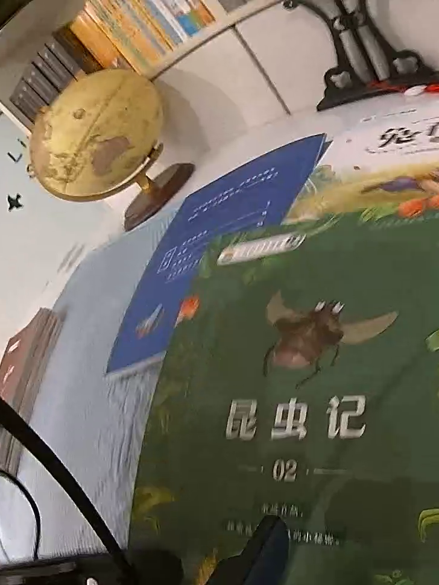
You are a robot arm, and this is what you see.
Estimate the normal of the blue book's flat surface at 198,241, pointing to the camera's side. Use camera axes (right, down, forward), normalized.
(-0.63, -0.58, -0.51)
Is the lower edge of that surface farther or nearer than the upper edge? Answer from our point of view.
Nearer
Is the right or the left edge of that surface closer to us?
Right
